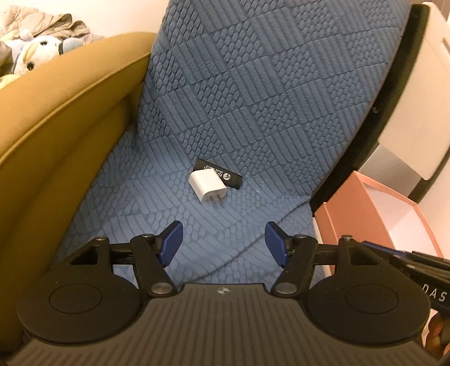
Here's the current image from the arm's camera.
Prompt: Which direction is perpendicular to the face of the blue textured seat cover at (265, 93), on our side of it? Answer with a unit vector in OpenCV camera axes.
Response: (-0.03, 0.60, -0.80)

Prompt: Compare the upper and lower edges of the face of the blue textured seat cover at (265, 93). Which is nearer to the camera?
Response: The upper edge.

